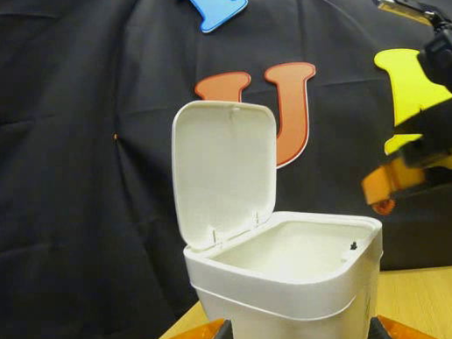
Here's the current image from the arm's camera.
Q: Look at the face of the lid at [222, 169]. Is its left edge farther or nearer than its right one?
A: Nearer
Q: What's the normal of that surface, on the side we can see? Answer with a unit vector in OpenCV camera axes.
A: (0.74, 0.03, -0.67)
